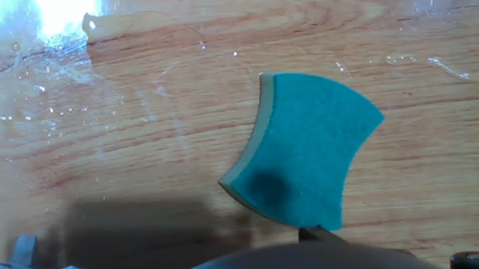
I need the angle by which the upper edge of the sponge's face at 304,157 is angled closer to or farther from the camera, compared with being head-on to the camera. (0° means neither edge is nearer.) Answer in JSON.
{"direction": "closer", "degrees": 8}
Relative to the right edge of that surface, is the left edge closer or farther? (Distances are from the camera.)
Closer.
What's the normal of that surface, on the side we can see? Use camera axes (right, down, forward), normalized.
(0.16, 0.11, -0.98)
